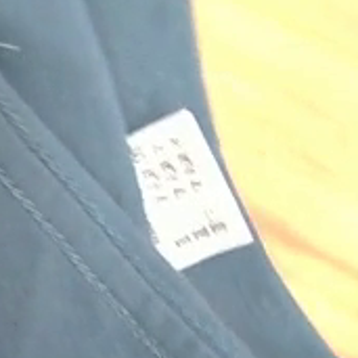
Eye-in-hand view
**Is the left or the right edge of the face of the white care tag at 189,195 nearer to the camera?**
left

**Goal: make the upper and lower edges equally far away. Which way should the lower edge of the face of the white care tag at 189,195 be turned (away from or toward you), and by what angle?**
turn it 7° away from me

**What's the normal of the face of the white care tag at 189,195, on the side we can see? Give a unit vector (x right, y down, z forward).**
x=0.45, y=-0.13, z=-0.88

